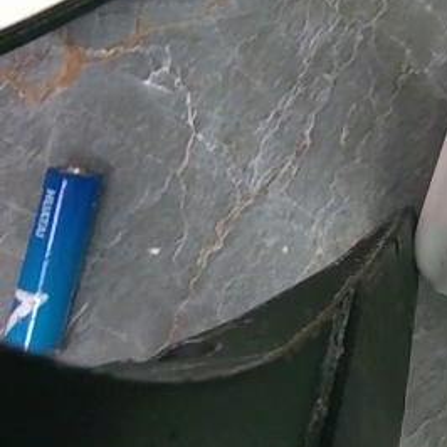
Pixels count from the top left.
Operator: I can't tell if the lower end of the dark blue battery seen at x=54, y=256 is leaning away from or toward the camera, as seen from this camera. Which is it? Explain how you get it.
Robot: Ends: lower x=27, y=351; upper x=78, y=167
Axis, upper to lower (right, down, forward): [-0.21, 0.95, 0.21]
Result: away
